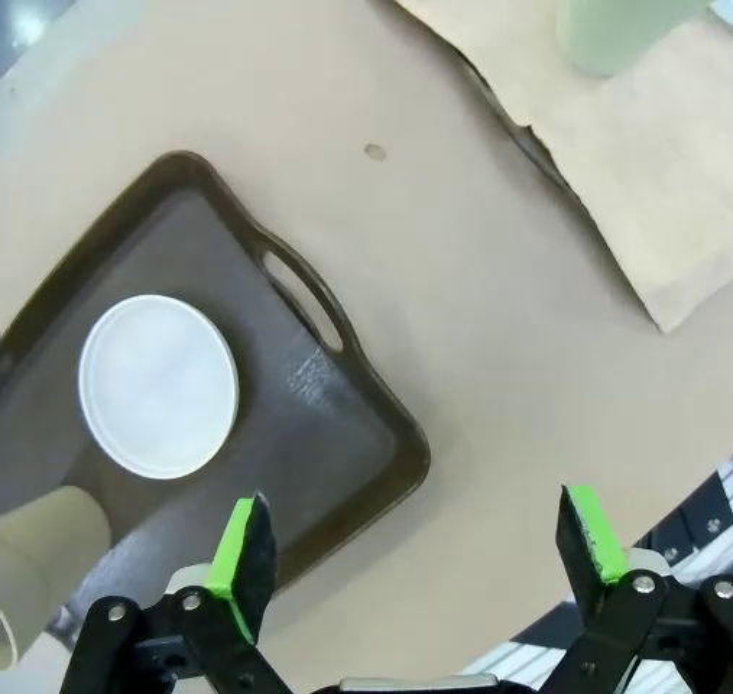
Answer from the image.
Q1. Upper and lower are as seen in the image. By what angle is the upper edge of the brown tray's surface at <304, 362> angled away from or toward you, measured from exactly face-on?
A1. toward by 6 degrees

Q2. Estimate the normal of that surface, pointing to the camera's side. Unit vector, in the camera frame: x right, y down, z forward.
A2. (-0.06, 0.07, -1.00)

